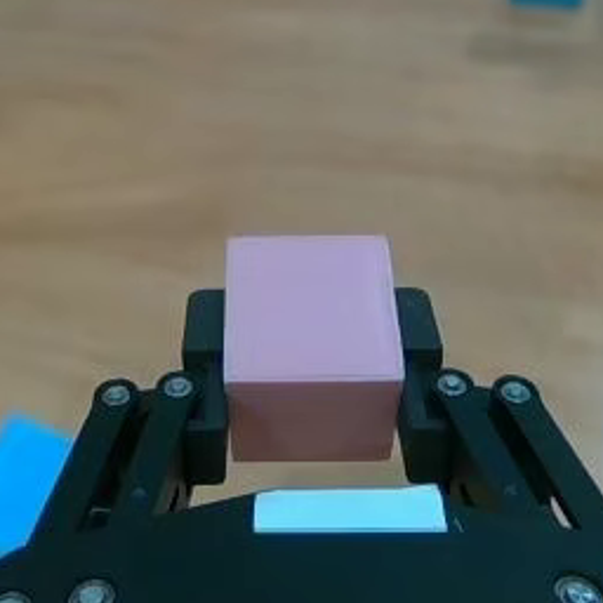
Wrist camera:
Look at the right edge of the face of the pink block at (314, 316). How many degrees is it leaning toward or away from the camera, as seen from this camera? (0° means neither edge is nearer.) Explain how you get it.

Normal (right, down, forward): (-0.04, -0.66, -0.75)
Result: toward the camera by 2°

